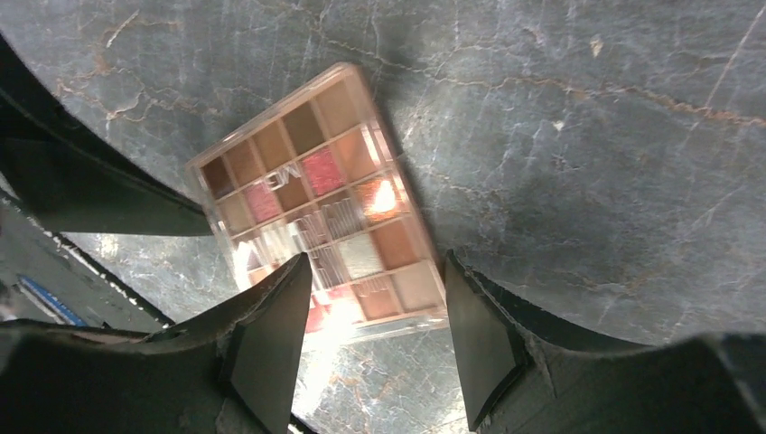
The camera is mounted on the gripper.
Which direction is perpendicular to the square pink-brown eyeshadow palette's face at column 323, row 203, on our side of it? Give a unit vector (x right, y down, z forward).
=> x=-0.41, y=0.25, z=-0.88
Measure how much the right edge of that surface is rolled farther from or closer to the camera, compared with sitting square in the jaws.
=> closer to the camera by 24 degrees
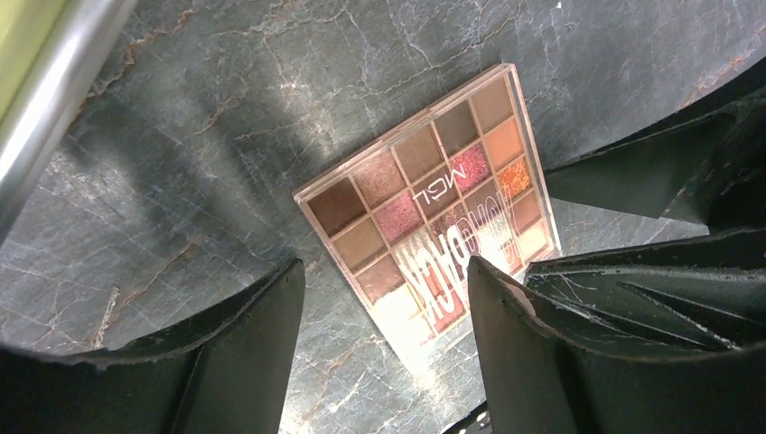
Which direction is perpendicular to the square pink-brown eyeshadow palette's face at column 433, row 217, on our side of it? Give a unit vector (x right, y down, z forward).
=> x=0.43, y=0.31, z=-0.85
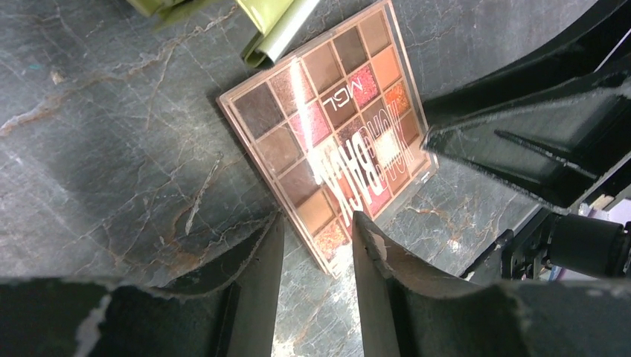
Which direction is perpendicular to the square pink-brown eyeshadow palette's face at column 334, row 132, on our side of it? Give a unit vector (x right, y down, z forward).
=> x=0.57, y=0.16, z=-0.80
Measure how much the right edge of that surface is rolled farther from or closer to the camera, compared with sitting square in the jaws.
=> farther from the camera by 36 degrees
